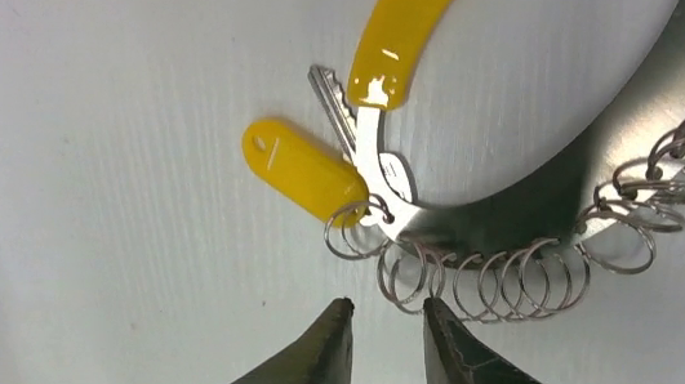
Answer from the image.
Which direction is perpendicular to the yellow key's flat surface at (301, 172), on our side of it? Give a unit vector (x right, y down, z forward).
x=-0.39, y=0.25, z=-0.89

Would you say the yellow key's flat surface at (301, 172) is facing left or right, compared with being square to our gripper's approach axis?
left

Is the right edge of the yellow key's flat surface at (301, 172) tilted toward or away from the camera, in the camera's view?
toward

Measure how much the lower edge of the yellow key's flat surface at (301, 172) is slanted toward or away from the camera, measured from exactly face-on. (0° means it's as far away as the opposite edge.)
14° away

